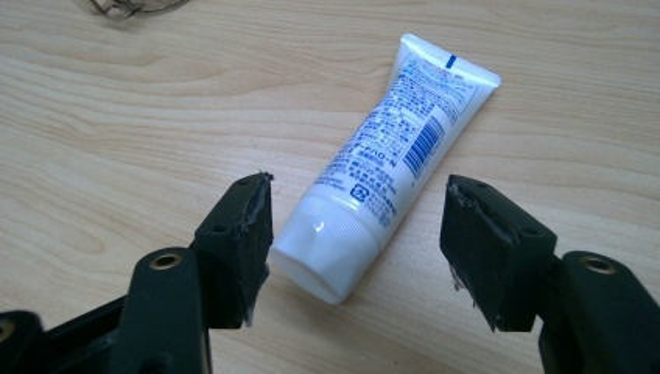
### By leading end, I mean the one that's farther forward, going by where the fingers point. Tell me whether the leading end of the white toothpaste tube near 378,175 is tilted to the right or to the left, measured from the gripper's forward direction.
Right.

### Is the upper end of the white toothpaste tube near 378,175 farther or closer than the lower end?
Farther.

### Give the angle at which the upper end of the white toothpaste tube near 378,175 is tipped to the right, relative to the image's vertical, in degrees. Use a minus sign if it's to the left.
34

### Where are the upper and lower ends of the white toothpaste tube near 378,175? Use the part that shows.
461,53 and 302,287

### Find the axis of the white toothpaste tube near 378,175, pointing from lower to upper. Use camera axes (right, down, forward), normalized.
[0.54, -0.71, 0.45]

